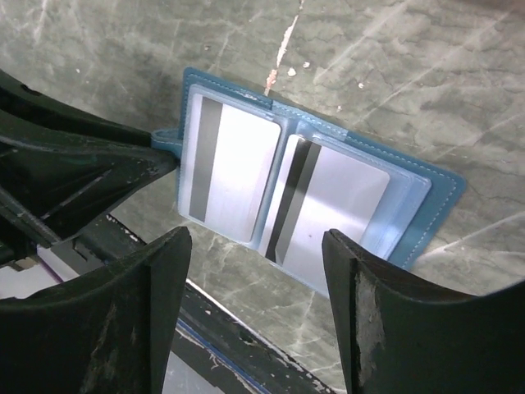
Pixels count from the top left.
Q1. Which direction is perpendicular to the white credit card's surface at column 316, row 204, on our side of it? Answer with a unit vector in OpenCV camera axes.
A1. x=-0.46, y=0.39, z=-0.80

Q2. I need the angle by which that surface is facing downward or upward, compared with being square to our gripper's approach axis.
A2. upward by 25 degrees

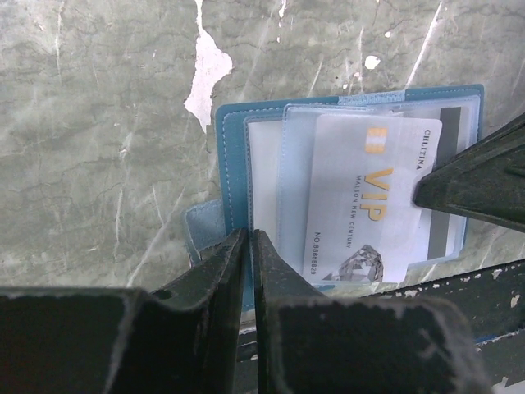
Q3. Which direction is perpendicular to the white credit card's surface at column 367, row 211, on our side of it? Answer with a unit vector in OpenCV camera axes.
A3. x=0.09, y=0.38, z=-0.92

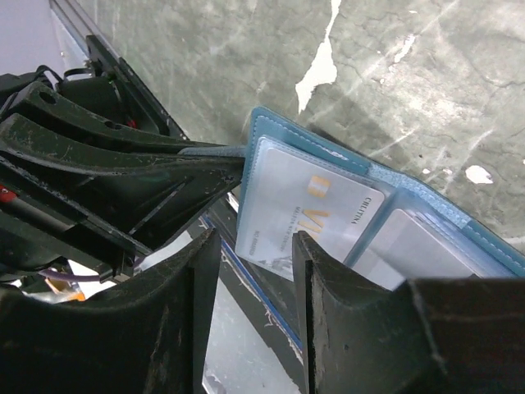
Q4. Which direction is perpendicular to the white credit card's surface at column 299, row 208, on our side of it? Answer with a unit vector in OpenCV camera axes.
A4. x=-0.40, y=0.61, z=-0.68

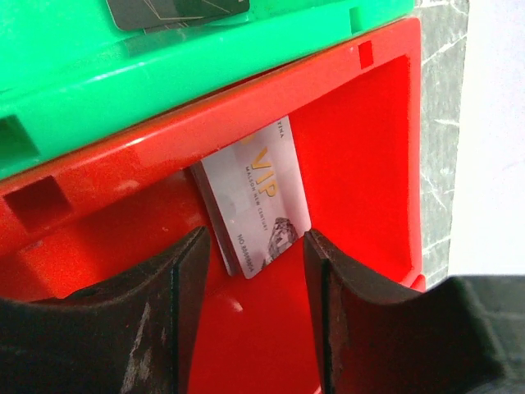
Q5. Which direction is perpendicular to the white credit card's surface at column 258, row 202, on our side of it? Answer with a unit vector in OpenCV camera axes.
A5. x=0.62, y=0.23, z=-0.75

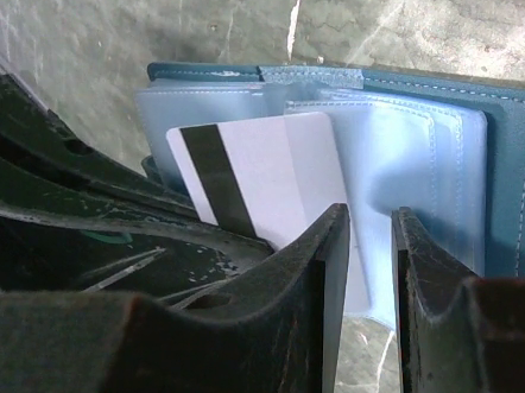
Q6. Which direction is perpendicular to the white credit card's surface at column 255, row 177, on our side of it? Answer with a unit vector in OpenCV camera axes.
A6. x=-0.23, y=0.52, z=-0.82

